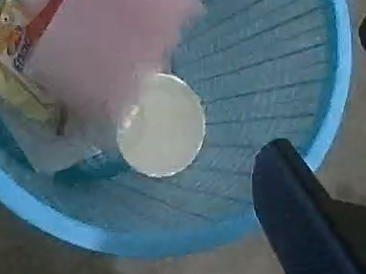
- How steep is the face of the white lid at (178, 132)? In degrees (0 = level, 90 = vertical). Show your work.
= Normal (right, down, forward): (0.41, 0.03, -0.91)
Up: (0.39, -0.06, -0.92)
Result: 5°
